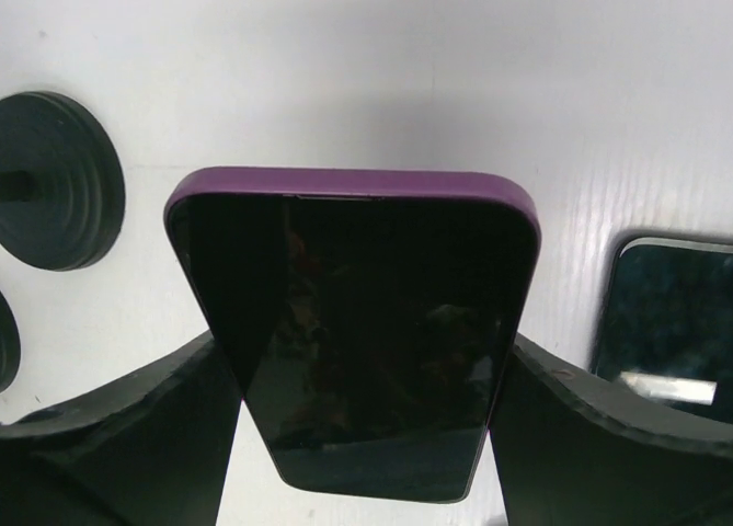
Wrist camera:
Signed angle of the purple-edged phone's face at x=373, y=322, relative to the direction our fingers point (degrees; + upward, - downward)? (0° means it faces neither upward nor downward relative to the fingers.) 7
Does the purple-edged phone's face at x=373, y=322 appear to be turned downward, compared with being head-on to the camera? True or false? true
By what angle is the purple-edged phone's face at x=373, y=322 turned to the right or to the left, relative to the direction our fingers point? to the left by 5 deg
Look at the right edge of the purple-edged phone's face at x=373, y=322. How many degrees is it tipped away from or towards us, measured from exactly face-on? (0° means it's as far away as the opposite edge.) towards us by 7 deg
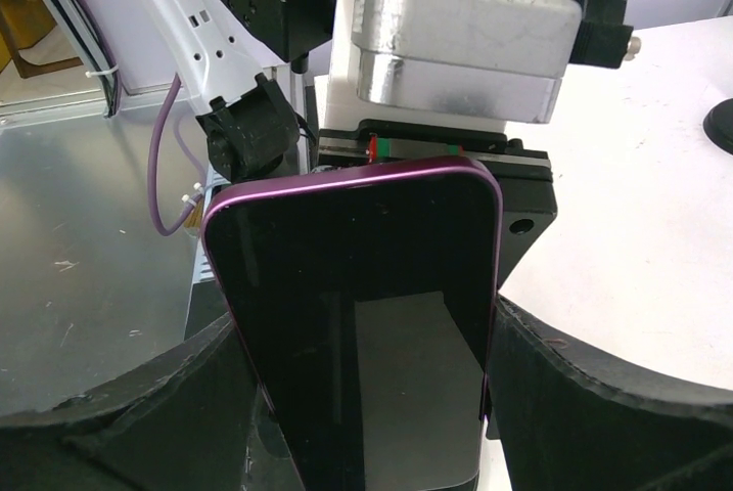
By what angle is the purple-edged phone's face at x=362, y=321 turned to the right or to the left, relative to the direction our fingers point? to the right by 6 deg
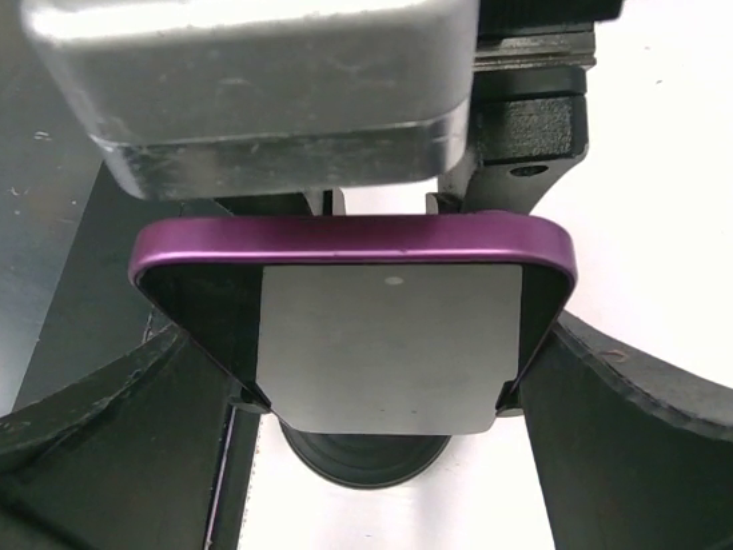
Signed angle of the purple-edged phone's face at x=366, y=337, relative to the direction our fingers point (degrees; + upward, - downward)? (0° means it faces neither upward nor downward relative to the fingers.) -6
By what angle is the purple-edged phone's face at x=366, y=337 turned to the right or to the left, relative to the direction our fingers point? to the left by 1 deg
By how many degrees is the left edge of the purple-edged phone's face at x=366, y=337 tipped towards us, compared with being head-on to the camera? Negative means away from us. -4
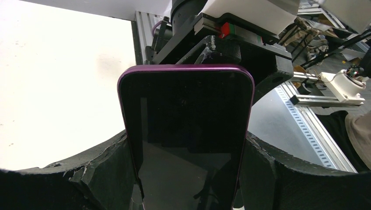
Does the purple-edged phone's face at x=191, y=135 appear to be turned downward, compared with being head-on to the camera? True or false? true
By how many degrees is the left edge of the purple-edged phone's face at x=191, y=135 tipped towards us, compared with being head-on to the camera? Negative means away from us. 0
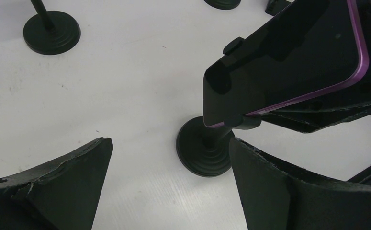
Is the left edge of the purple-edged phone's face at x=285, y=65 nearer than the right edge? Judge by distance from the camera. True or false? false
